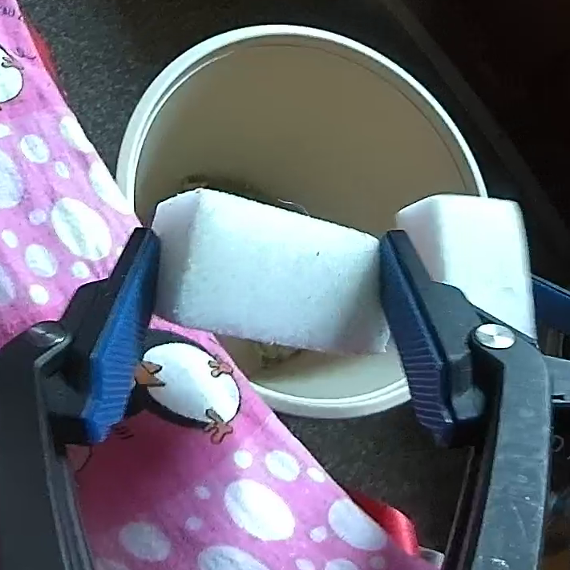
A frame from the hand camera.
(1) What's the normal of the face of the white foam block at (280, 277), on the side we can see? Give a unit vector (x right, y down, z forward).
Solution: x=0.30, y=0.14, z=-0.94
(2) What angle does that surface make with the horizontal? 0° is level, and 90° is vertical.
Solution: 18°
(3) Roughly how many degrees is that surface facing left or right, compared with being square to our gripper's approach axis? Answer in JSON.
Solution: {"direction": "right", "degrees": 16}
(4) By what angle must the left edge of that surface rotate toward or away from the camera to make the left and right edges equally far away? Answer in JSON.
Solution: {"turn": "away", "degrees": 17}
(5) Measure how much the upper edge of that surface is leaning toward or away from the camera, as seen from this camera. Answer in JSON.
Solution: {"direction": "toward", "degrees": 8}
